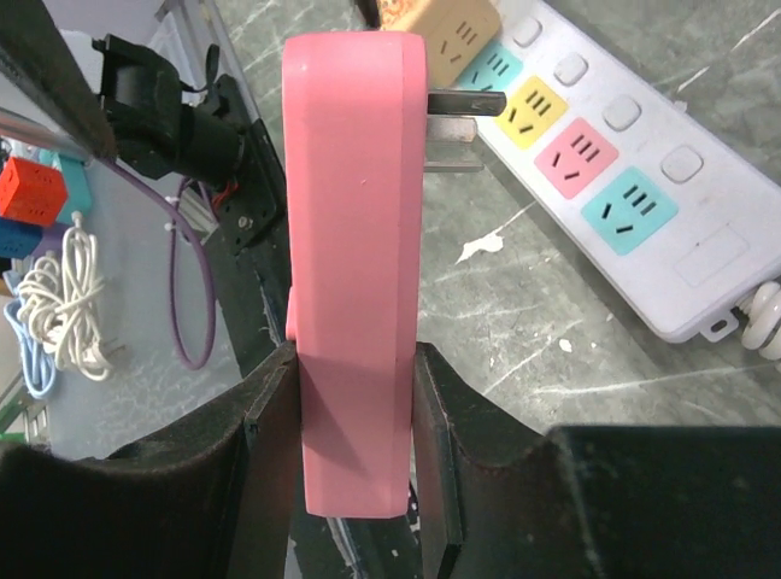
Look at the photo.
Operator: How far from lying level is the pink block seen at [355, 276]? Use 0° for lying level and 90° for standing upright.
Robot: 27°.
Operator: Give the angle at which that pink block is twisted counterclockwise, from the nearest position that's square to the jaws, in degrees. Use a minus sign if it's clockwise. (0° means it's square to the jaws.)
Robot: 0
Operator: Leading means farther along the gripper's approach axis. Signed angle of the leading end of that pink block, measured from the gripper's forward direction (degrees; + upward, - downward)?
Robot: 63
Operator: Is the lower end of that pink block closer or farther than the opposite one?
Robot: Farther.
